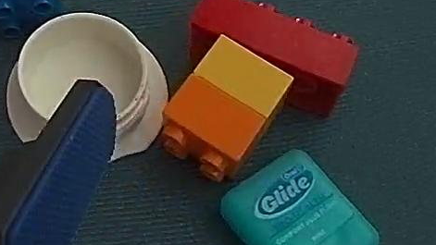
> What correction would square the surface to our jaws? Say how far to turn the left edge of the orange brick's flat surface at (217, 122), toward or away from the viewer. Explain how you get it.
Normal (right, down, forward): (0.03, -0.31, -0.95)
Line between the fingertips: (0.99, 0.02, -0.11)
Result: Turn it away from the viewer by 7°.
